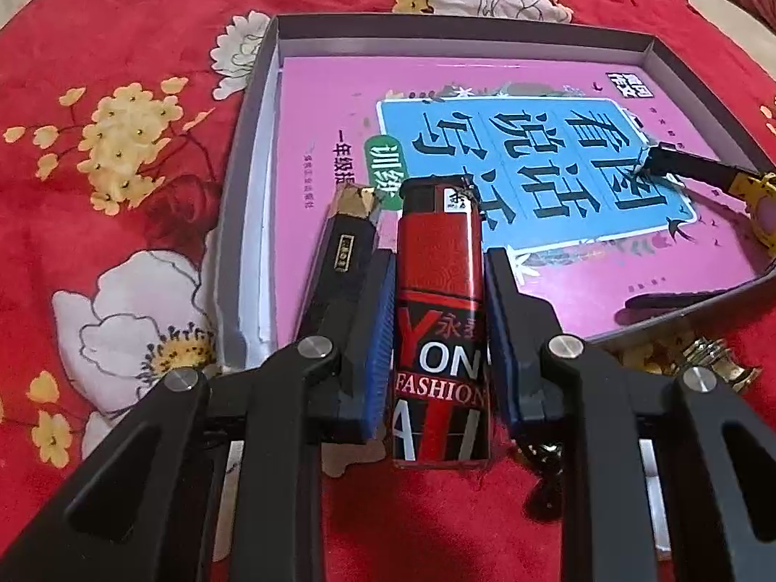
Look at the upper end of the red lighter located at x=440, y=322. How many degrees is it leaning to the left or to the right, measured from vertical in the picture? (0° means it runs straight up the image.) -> 1 degree to the left
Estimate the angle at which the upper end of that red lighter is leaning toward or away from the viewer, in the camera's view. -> 14 degrees away from the viewer
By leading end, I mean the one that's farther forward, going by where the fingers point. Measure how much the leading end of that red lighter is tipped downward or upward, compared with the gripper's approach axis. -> 40 degrees upward
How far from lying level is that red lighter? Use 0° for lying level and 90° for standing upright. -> 11 degrees
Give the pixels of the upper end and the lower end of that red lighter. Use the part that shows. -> x=437, y=176 and x=443, y=466
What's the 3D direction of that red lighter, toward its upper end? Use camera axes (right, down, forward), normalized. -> x=0.03, y=-0.96, z=0.28
